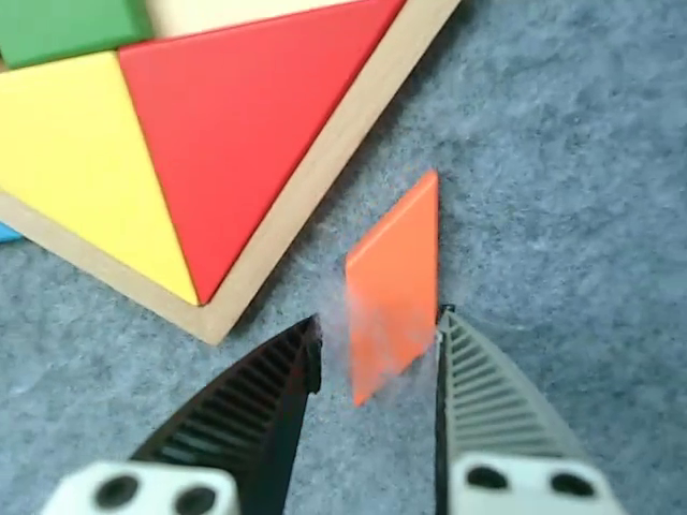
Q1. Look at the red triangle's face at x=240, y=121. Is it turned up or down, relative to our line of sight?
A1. down

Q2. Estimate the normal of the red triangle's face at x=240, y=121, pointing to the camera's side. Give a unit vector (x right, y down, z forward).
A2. (-0.06, 0.40, -0.92)

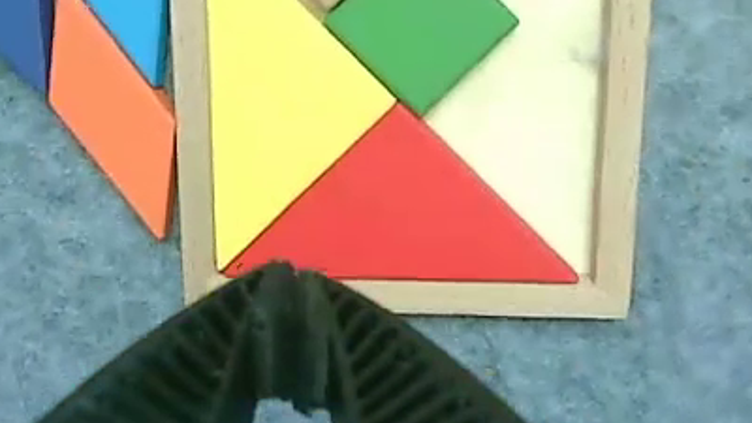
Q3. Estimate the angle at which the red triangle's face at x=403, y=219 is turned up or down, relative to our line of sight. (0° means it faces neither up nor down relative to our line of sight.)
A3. 18 degrees down

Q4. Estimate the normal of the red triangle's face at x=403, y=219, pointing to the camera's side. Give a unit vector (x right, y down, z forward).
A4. (-0.07, 0.30, -0.95)

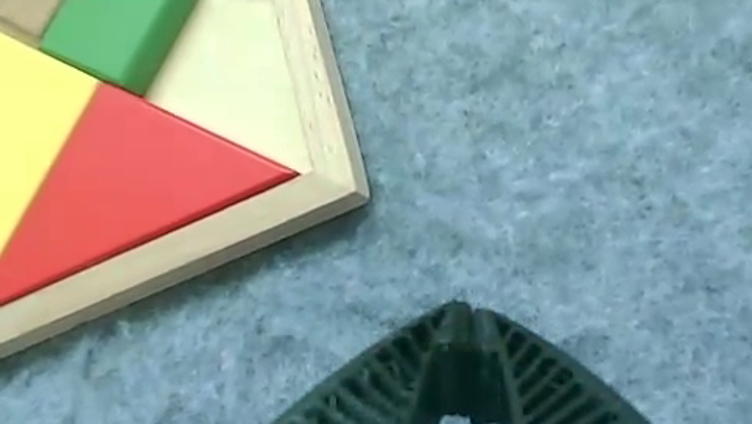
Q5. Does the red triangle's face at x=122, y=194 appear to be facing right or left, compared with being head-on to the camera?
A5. left

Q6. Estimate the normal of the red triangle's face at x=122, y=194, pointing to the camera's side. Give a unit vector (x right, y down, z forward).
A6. (-0.43, -0.23, -0.87)

